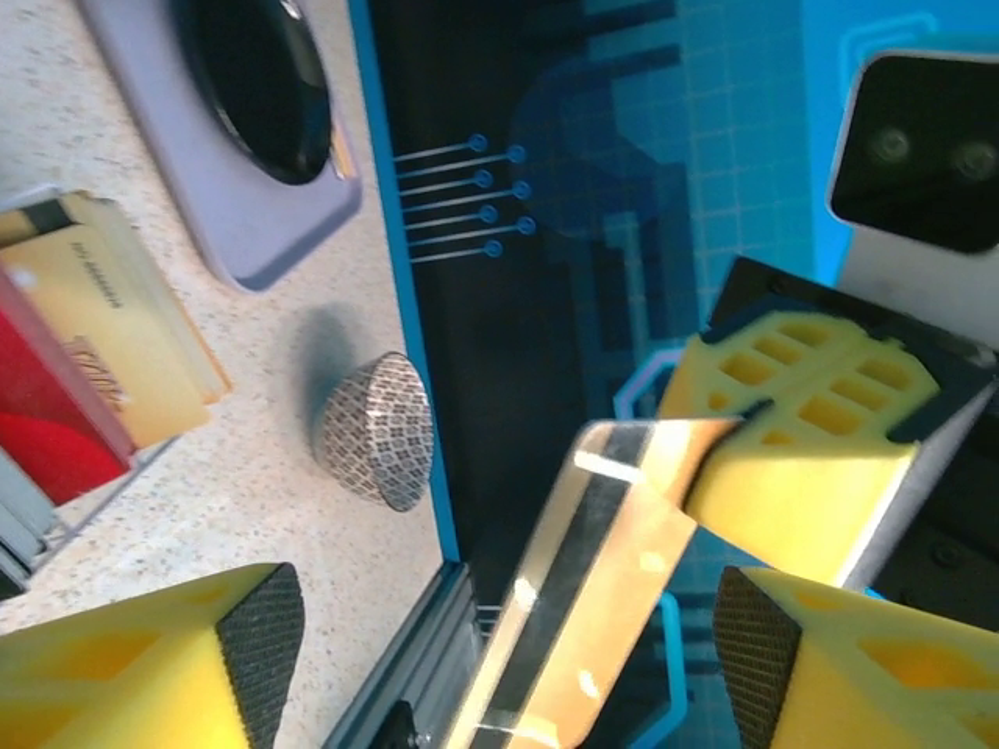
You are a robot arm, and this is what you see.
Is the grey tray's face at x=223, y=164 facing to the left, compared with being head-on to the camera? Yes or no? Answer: No
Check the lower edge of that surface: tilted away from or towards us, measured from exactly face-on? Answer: Towards
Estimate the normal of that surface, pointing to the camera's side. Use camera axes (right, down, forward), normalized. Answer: [0.96, -0.08, -0.26]
